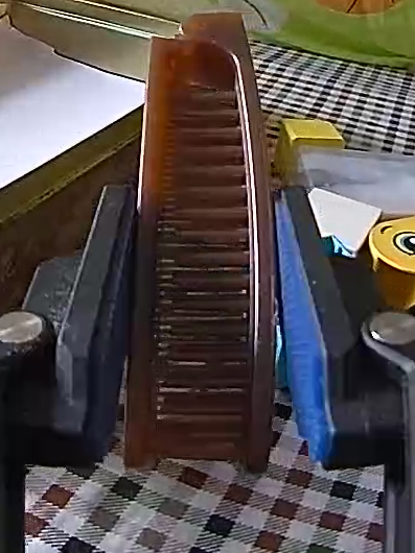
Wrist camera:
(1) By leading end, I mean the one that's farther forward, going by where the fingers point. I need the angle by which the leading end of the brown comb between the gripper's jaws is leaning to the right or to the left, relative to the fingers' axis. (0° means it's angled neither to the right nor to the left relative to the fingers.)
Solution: 1 deg to the left
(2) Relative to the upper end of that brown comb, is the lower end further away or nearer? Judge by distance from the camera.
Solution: nearer
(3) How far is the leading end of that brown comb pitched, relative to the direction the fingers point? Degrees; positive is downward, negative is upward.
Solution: -34
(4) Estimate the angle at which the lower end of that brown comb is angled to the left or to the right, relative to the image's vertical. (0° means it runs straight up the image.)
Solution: 1 deg to the right
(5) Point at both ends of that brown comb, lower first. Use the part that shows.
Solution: (207, 470) and (201, 12)
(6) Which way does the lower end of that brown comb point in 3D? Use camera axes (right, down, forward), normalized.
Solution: [0.01, 0.94, -0.34]
